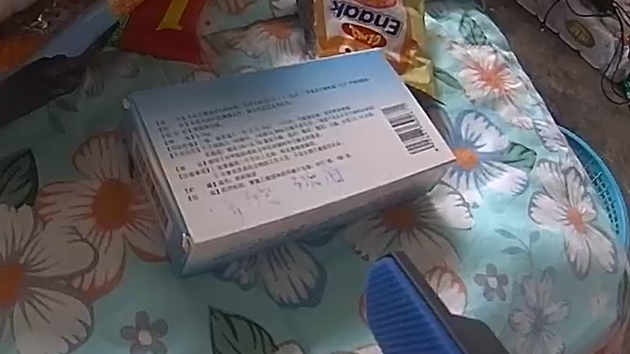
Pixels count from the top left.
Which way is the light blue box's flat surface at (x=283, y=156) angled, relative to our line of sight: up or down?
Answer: up
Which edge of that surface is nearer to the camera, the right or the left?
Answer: left
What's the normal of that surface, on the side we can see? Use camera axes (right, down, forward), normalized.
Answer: [0.33, -0.54, -0.77]
